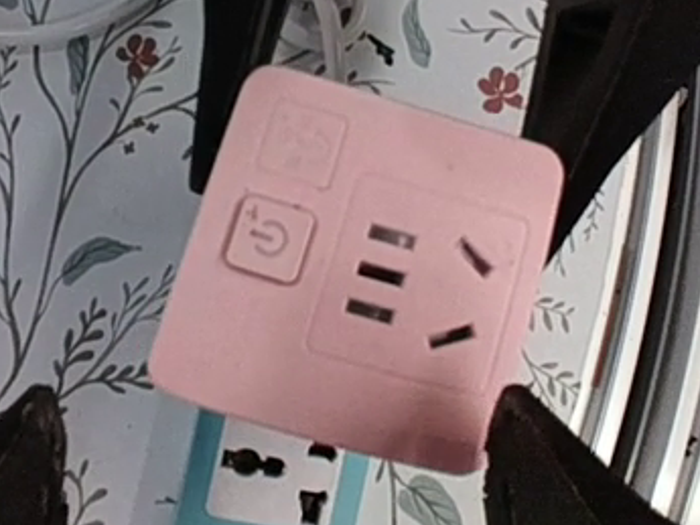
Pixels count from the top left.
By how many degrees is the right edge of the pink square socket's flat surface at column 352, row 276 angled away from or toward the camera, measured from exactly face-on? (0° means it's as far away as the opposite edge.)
Away by 8 degrees

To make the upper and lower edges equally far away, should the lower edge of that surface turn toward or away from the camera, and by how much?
Turn it away from the camera by 2 degrees

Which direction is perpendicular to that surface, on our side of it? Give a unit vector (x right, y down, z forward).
(0.13, -0.05, -0.99)

